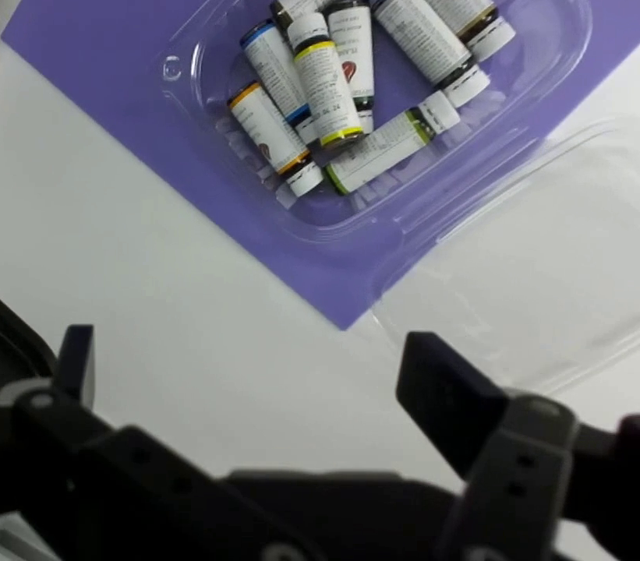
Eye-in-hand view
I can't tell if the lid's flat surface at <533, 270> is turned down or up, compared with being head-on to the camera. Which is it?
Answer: down
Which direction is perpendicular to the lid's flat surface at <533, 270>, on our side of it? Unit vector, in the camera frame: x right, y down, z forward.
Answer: x=0.01, y=0.23, z=-0.97
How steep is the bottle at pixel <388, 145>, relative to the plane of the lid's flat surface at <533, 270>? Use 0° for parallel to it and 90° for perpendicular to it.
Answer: 9°
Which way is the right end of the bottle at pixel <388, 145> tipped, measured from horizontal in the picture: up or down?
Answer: up
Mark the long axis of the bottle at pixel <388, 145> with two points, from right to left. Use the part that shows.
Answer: <451, 104> and <331, 183>
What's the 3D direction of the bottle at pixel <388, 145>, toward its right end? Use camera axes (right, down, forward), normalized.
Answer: x=0.83, y=-0.49, z=-0.26
